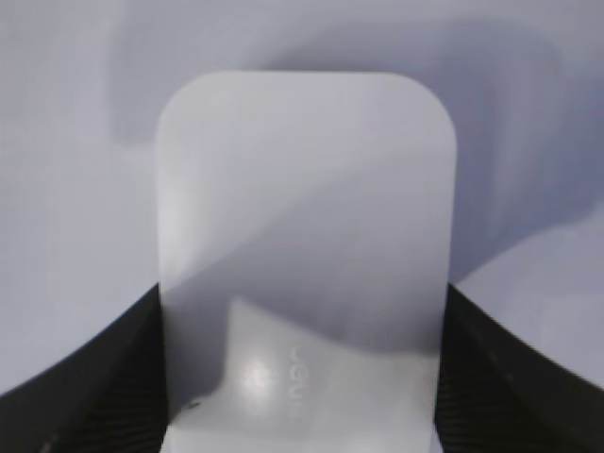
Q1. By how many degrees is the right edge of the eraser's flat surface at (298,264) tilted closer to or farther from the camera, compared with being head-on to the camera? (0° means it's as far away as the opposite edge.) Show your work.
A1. Normal (right, down, forward): (-0.03, 0.20, -0.98)
Result: 2° closer

